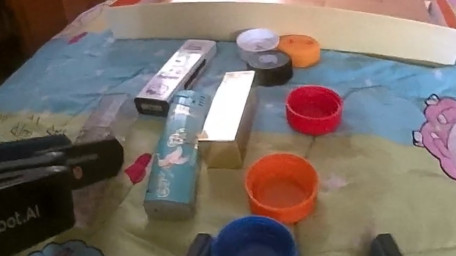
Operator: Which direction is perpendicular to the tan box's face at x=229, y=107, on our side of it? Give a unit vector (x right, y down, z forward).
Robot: x=-0.17, y=-0.76, z=-0.63
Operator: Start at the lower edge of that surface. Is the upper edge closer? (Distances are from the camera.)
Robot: No.
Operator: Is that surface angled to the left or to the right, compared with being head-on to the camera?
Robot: Left.
